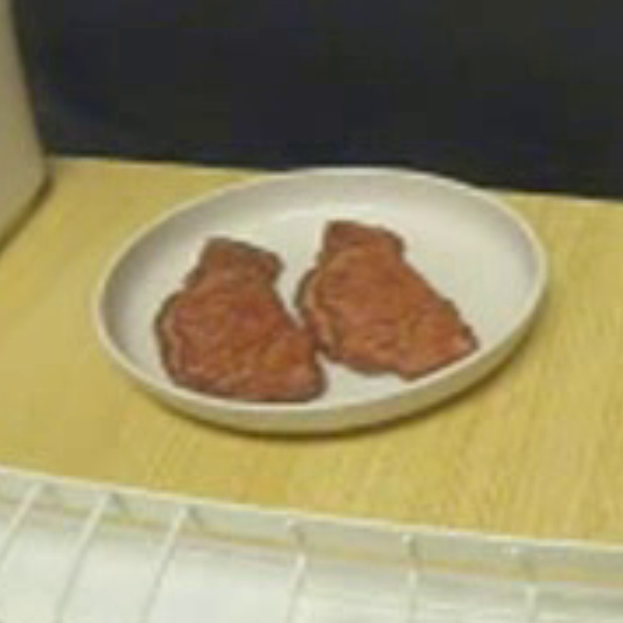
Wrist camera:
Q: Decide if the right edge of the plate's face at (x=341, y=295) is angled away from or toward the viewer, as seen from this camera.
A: Toward.
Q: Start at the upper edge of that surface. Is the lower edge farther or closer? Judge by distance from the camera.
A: Closer.
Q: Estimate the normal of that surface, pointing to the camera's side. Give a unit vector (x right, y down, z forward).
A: (-0.12, -0.76, -0.64)
